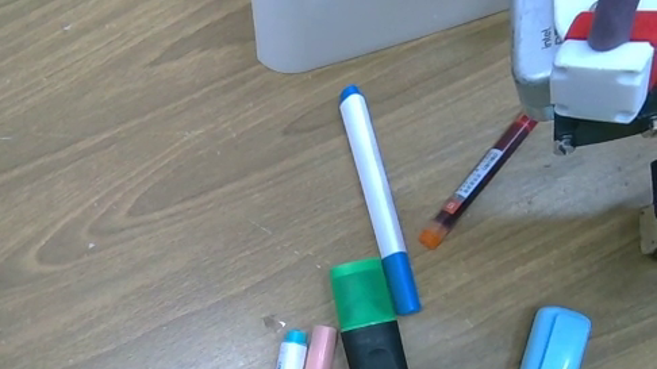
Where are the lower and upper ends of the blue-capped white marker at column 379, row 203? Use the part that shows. column 410, row 313 and column 347, row 87
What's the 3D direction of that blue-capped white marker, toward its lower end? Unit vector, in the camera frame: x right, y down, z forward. (0.26, 0.90, -0.36)
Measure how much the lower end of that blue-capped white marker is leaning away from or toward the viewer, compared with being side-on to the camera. toward by 18 deg
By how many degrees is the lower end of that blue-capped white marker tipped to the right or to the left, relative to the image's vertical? right by 16 deg
